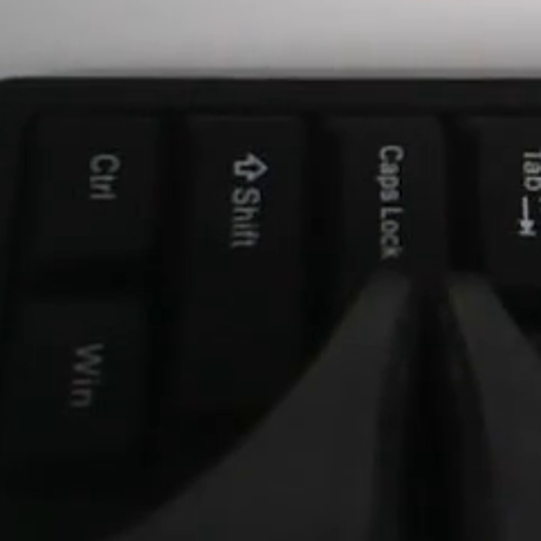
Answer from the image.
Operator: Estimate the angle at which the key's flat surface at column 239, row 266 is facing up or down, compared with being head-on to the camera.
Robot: 14 degrees up
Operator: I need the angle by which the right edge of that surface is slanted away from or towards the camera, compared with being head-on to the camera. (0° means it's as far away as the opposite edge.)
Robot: 6 degrees towards
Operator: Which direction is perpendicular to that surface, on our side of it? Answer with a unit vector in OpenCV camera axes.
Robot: [-0.07, -0.24, -0.97]
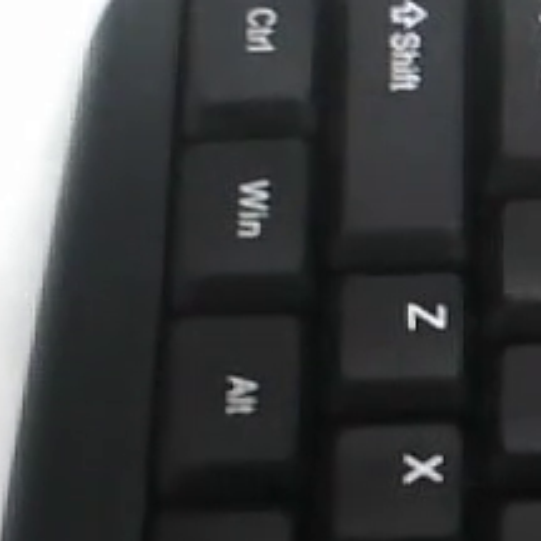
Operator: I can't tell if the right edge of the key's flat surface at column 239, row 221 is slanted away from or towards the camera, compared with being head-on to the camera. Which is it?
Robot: towards
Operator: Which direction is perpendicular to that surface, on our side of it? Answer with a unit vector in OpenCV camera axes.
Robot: [-0.33, -0.45, -0.83]
